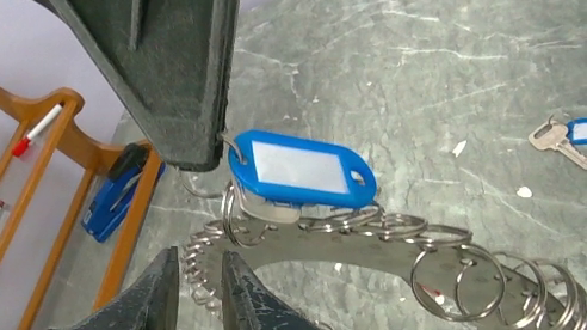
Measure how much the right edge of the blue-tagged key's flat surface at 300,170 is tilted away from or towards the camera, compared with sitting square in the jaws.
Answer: away by 13°
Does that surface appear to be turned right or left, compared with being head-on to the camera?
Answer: right
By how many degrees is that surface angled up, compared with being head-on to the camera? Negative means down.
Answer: 31
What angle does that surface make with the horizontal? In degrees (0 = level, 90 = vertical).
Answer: 50°
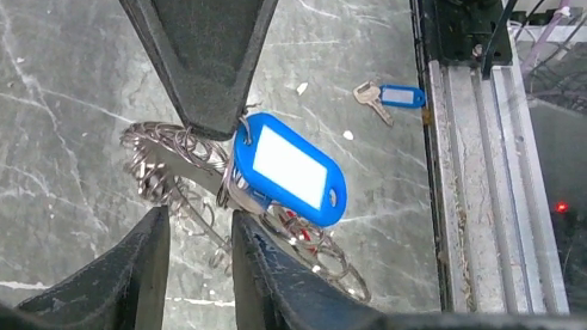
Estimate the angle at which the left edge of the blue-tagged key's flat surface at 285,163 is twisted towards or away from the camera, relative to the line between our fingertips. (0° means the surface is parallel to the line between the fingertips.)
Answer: towards by 39°
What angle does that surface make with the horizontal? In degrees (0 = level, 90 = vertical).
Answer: 47°
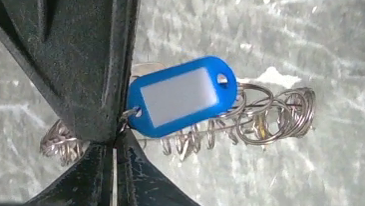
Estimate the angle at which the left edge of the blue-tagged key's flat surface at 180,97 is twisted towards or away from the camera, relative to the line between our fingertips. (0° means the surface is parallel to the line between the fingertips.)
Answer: towards by 5°
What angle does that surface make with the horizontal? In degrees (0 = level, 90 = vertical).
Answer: 30°
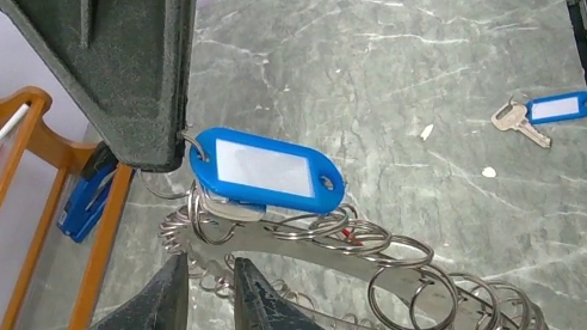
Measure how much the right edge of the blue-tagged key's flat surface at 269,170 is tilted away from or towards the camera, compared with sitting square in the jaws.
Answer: away by 20°
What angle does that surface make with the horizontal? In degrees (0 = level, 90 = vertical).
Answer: 55°
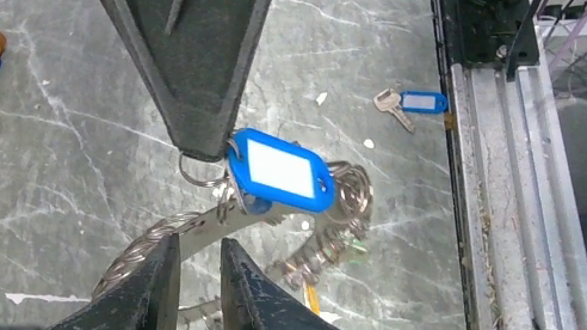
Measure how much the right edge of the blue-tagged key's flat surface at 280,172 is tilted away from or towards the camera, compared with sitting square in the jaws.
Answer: away by 30°
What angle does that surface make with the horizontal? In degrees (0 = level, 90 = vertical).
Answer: 39°
